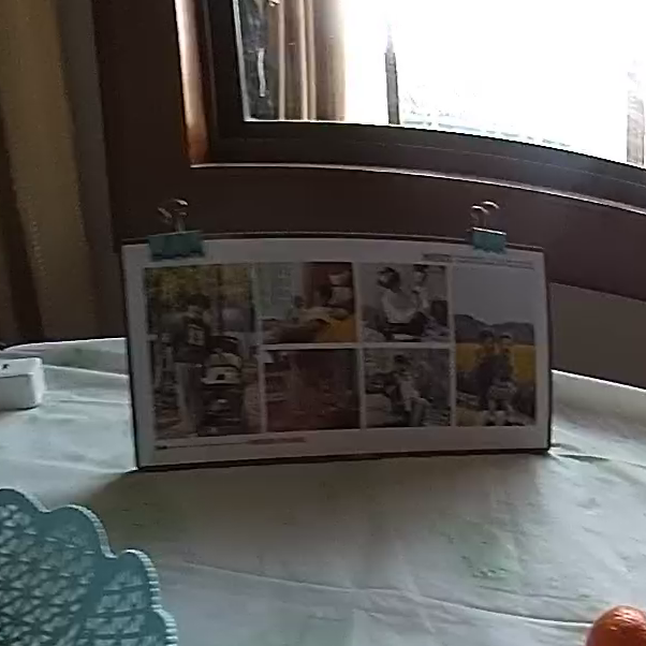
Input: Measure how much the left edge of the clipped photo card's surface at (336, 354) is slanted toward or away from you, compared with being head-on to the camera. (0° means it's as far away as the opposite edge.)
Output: 16° toward me
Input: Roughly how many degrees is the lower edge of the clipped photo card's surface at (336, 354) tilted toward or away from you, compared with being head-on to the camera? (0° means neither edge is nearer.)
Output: 0°
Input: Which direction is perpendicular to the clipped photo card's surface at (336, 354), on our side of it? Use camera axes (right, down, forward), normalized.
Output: [0.25, -0.04, -0.97]
